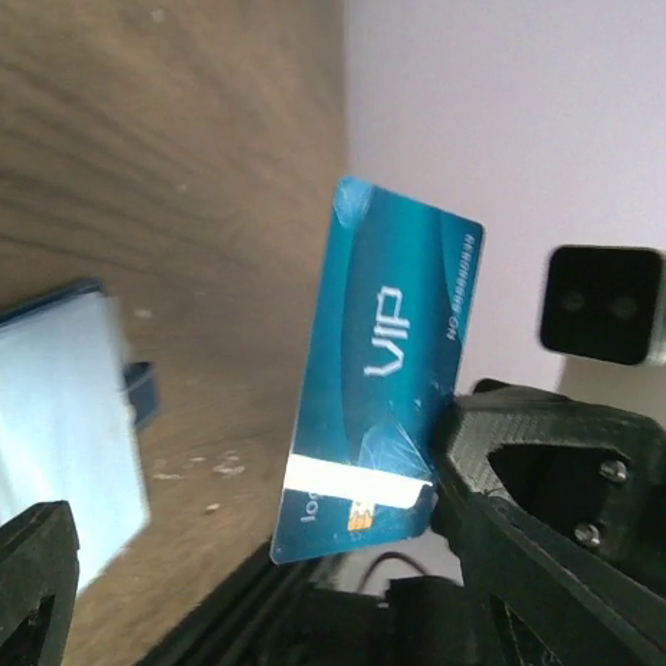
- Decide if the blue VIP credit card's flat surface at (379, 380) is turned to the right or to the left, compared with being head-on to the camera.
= Right
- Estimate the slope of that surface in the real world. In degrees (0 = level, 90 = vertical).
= 41 degrees
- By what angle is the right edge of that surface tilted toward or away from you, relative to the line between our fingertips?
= Away by 30 degrees
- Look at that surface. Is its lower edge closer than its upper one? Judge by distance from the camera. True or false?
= False
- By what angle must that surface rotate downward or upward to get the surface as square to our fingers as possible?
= Turn it down by 13 degrees
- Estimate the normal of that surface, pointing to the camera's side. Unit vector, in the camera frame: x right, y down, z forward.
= (0.60, 0.18, -0.78)
